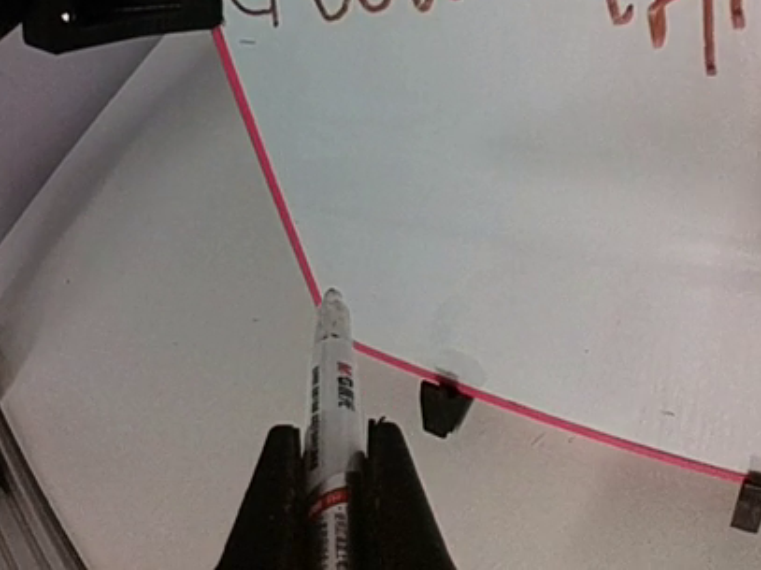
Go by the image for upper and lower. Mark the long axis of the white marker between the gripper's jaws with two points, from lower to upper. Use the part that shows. x=331, y=569 and x=334, y=290
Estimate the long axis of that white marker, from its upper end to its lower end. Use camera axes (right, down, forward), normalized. x=0.06, y=0.44, z=-0.89
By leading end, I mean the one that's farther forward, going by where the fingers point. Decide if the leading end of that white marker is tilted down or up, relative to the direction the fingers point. down
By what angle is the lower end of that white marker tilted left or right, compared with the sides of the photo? 1 degree left
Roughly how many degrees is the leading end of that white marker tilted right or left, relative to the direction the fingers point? 0 degrees
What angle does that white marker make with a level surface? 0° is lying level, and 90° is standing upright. 31 degrees
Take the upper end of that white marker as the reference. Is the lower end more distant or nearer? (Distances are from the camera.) nearer
